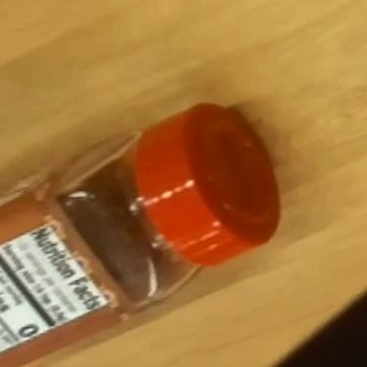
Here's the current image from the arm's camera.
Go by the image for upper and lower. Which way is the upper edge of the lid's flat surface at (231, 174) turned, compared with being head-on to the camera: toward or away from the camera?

away from the camera

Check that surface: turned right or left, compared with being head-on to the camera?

right

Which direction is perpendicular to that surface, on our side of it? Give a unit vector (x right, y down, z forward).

[0.75, -0.36, -0.56]

